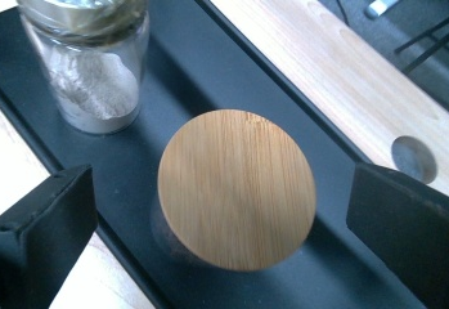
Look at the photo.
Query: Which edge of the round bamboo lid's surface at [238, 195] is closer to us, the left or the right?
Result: Left.
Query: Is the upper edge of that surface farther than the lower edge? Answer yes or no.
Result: Yes.
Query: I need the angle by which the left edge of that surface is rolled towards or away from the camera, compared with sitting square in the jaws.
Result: Towards by 11°.
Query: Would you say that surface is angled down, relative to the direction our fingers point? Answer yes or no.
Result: No.
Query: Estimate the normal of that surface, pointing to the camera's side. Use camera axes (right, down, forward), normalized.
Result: (0.29, -0.35, -0.89)
